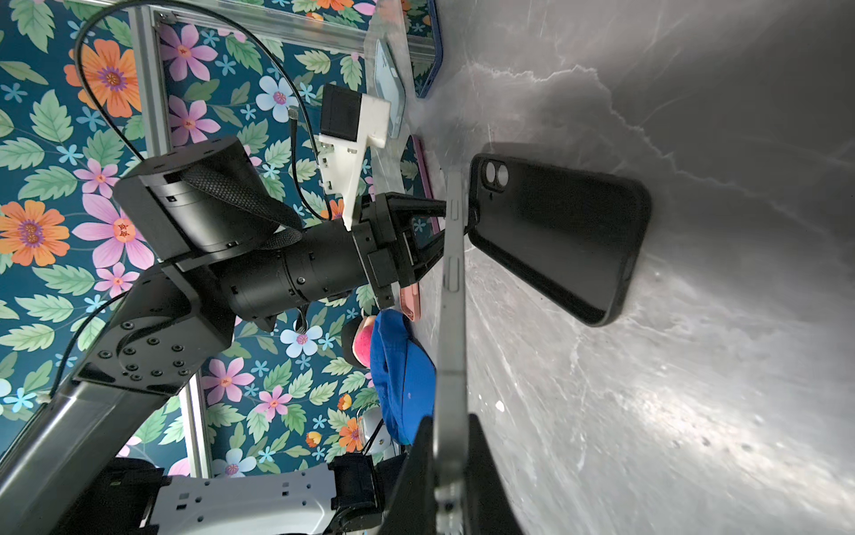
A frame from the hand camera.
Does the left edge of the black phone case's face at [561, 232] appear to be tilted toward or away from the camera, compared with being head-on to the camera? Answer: away from the camera
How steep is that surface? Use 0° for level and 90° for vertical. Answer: 1 degree
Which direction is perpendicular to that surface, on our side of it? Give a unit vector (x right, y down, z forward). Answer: (-0.93, 0.12, -0.35)
